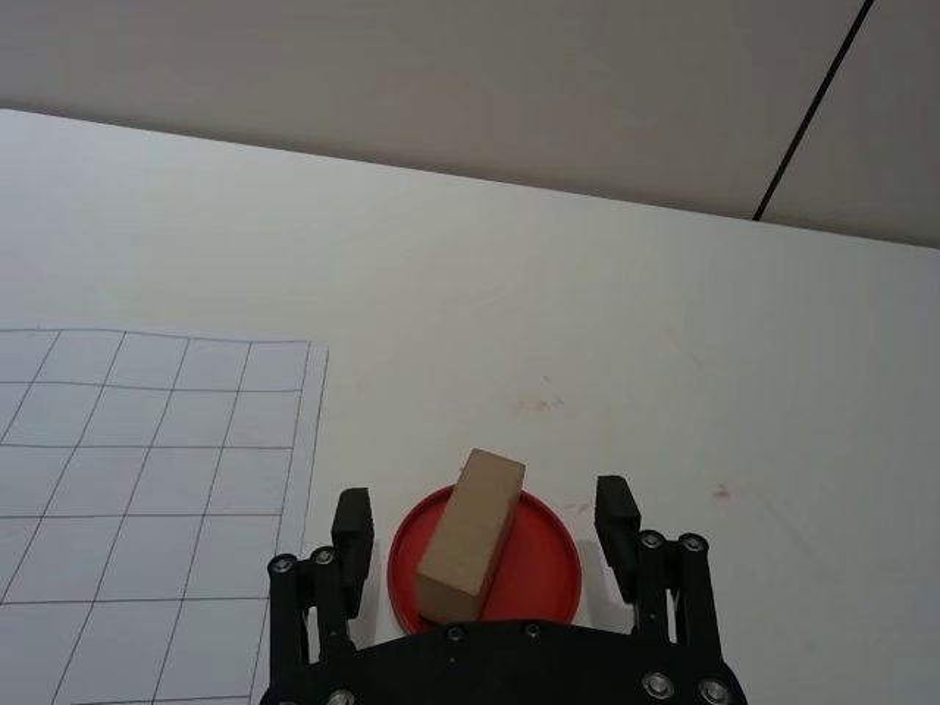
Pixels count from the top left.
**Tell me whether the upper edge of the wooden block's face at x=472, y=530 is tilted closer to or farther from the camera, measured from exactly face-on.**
Farther from the camera

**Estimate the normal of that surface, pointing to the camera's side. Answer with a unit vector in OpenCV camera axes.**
(0.10, -0.71, -0.69)

